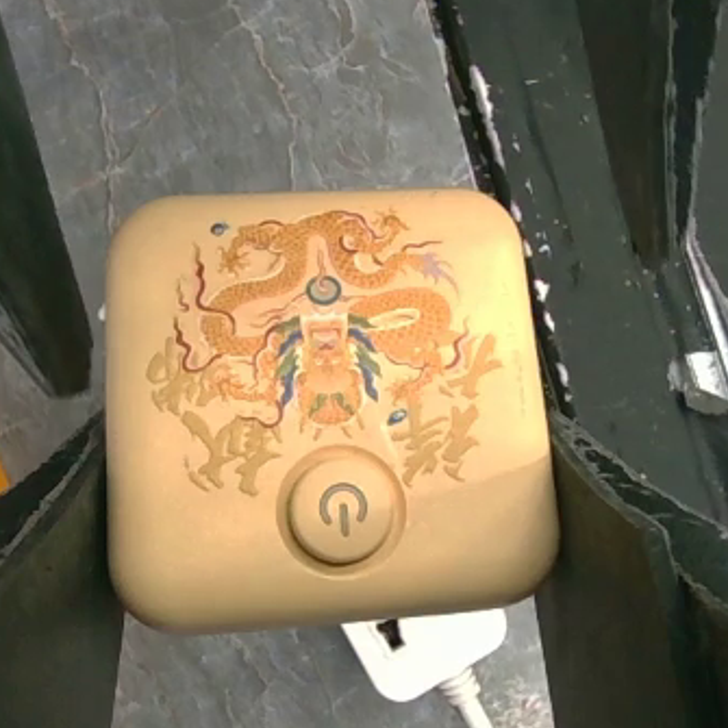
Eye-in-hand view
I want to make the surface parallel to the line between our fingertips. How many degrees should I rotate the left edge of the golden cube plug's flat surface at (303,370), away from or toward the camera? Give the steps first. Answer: Normal (right, down, forward): (0.10, -0.23, -0.97)
Line between the fingertips: (1.00, 0.00, 0.02)
Result: Turn it 5 degrees away from the camera.
